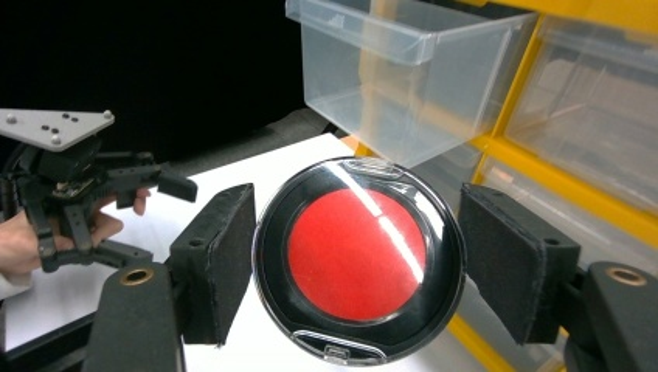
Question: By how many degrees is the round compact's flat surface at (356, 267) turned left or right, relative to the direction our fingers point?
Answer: Left by 8 degrees.

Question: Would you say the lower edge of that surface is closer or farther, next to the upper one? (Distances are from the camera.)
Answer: Closer.

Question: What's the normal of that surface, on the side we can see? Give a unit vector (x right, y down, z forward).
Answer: x=-0.10, y=-0.39, z=-0.92

